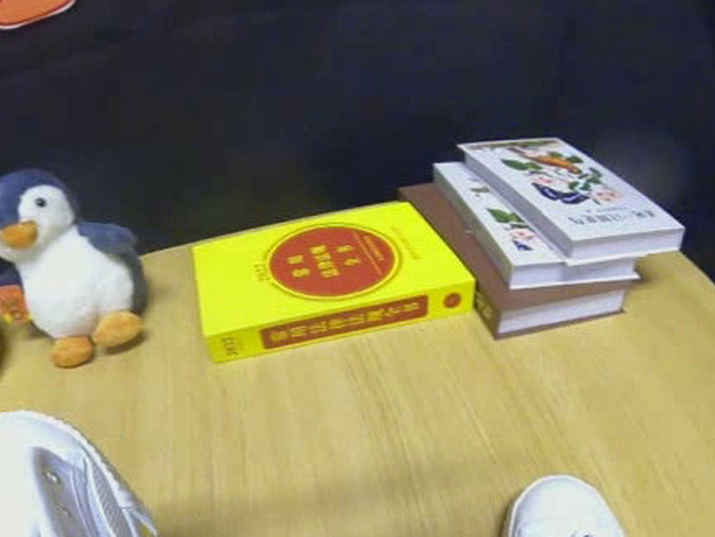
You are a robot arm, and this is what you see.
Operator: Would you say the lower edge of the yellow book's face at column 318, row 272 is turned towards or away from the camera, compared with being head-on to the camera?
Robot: Towards the camera
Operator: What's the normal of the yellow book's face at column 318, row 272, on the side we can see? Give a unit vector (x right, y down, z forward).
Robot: x=-0.06, y=-0.81, z=-0.58
